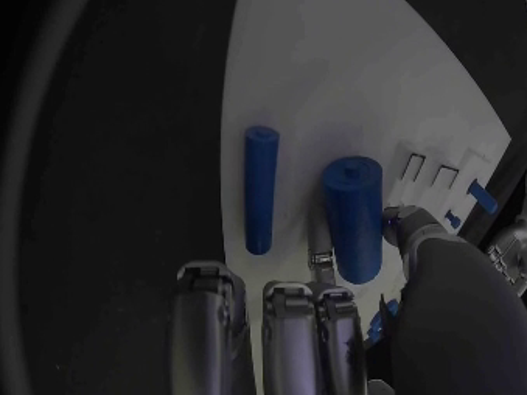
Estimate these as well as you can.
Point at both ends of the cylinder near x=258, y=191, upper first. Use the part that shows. x=263, y=127 and x=258, y=254
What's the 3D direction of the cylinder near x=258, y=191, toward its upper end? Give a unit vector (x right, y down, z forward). [0.04, -0.84, -0.54]
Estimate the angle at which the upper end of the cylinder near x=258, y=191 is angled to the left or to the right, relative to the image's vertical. 2 degrees right
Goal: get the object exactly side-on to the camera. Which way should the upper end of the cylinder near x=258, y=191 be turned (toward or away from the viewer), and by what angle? turn it 33 degrees away from the viewer
